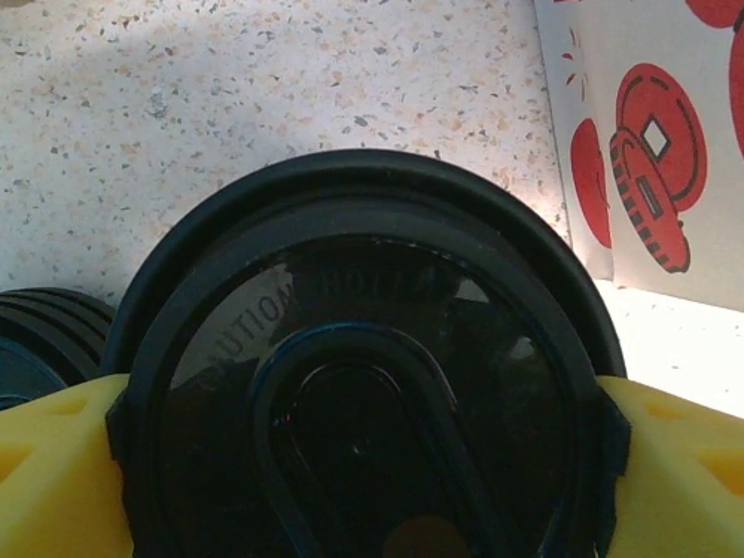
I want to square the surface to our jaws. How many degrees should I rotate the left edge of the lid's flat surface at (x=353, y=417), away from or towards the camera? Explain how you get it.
Normal (right, down, forward): [0.04, 0.11, -0.99]
Line between the fingertips: [1.00, 0.00, 0.01]
Result: turn it away from the camera by 2 deg
